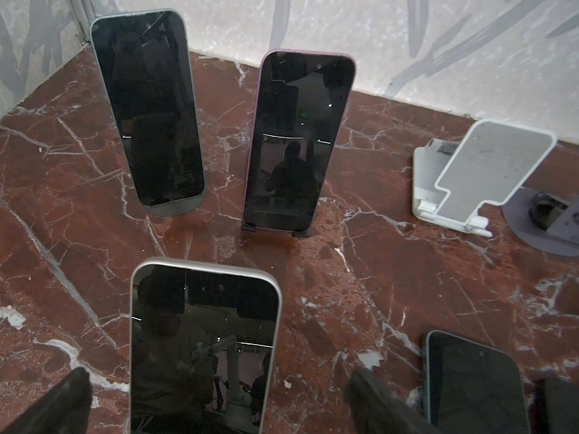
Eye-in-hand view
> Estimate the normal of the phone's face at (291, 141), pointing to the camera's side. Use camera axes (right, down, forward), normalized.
[0.10, 0.51, -0.85]
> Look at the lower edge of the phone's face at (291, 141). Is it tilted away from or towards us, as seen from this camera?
away
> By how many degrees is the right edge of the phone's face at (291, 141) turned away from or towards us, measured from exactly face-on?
7 degrees away
